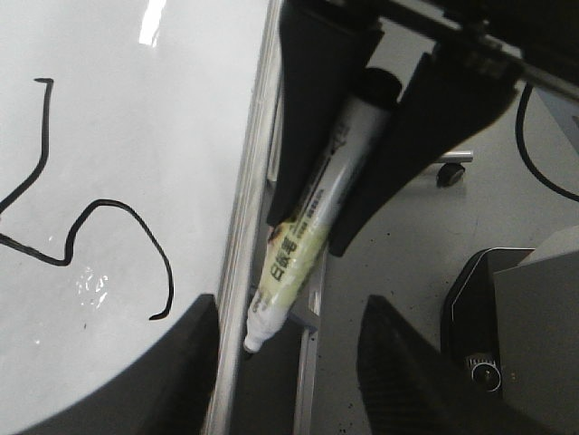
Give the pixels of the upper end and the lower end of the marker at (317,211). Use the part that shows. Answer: (385,71) and (249,352)
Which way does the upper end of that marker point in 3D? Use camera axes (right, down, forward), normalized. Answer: x=0.33, y=-0.75, z=-0.58
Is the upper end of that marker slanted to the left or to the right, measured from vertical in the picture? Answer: to the right
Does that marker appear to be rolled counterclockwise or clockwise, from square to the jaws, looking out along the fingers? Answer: clockwise
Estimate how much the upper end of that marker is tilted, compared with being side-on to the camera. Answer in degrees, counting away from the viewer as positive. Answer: -38
